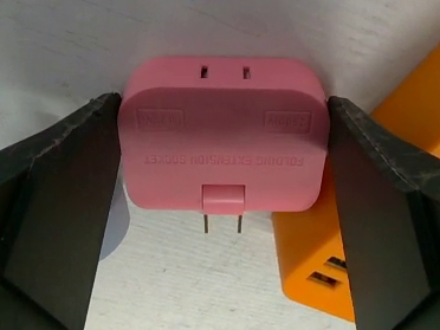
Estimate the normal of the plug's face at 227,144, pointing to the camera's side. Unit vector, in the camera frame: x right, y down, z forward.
x=-0.05, y=0.65, z=-0.75
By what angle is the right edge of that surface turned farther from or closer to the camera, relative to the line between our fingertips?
0°
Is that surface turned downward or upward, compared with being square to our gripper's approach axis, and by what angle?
23° up
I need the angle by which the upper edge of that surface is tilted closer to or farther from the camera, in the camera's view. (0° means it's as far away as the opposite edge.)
39° closer
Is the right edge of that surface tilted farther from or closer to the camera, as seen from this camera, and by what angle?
2° closer
